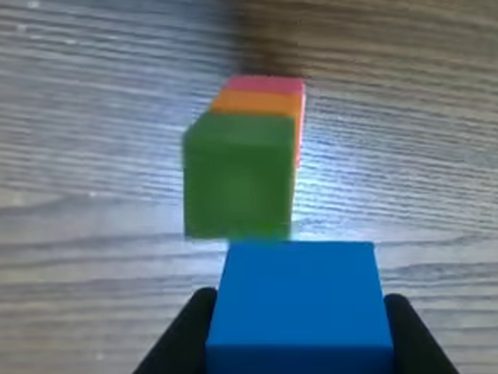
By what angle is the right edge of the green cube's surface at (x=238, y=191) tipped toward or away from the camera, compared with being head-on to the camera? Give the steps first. Normal (right, down, forward): [-0.14, 0.31, -0.94]
Result: toward the camera by 9°
